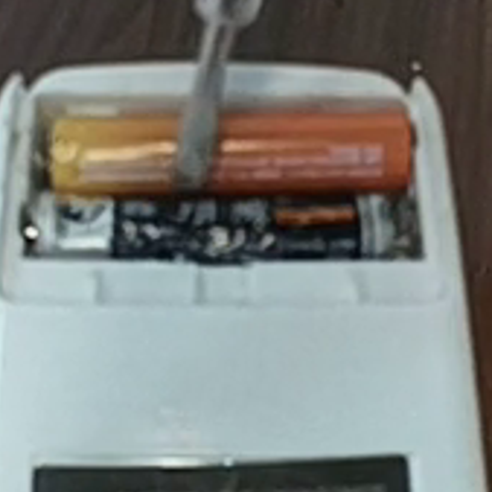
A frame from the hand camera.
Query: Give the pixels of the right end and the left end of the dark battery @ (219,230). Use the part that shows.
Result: (411,230) and (27,228)
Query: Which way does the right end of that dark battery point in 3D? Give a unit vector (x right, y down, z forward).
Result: [1.00, 0.00, 0.08]
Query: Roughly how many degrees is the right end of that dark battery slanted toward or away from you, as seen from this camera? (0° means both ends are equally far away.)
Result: away by 3 deg
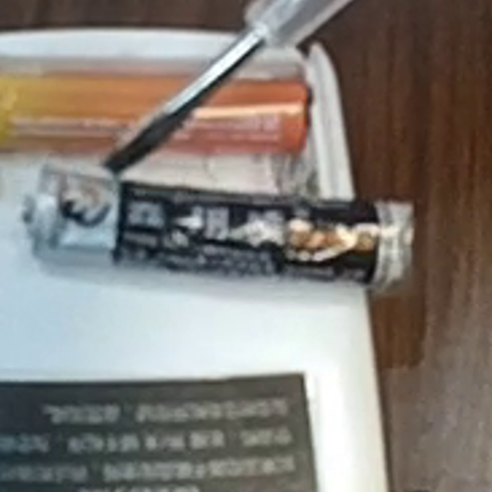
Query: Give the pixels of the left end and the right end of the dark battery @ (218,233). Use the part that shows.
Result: (25,213) and (411,248)
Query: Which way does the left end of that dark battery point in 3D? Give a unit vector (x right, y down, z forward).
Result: [-1.00, -0.09, -0.02]
